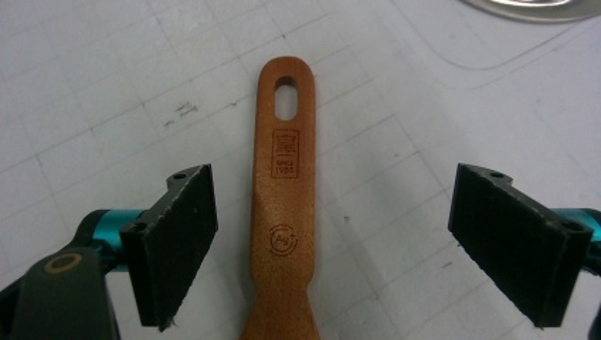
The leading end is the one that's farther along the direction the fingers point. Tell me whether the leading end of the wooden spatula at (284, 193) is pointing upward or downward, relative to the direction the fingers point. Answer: upward
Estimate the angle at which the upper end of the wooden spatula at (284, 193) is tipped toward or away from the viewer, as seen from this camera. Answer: 12° away from the viewer
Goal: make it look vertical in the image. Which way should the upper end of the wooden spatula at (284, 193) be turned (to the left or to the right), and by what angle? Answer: turn it 1° to the left
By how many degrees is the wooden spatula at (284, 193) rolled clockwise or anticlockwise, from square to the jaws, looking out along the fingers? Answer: 0°
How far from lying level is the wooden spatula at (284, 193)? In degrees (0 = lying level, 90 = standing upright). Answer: 3°
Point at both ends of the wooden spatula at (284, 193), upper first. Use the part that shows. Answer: (286, 57) and (282, 339)
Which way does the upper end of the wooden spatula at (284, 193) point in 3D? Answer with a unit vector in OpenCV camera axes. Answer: [0.00, -0.97, 0.25]
